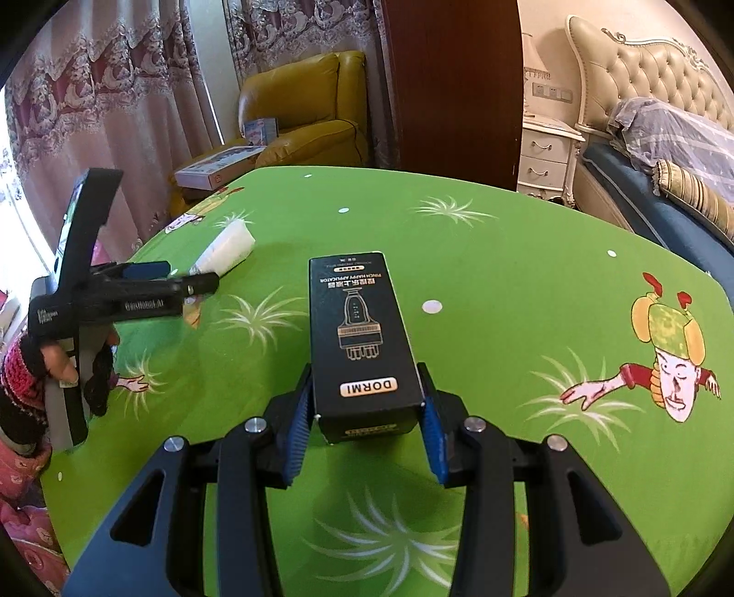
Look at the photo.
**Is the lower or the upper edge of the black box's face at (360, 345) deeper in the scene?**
Upper

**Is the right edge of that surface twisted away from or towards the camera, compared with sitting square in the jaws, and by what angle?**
1 deg towards

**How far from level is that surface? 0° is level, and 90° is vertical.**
8 deg

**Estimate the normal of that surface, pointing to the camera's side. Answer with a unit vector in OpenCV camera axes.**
(-0.01, -0.67, -0.74)

